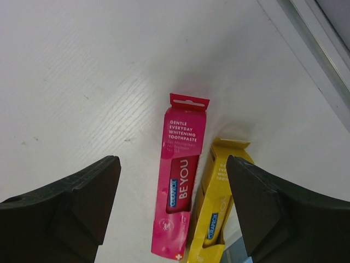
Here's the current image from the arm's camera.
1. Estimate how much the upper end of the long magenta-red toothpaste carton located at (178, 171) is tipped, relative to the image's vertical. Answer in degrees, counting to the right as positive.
7
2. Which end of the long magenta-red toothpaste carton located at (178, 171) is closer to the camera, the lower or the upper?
Upper
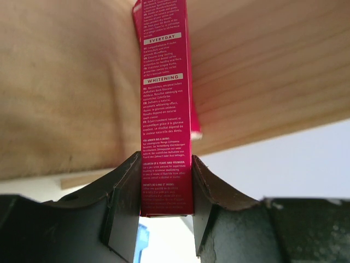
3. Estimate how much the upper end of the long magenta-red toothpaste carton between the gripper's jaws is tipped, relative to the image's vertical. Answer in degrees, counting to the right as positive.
-1
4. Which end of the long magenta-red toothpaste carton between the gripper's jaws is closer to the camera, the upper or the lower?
Lower
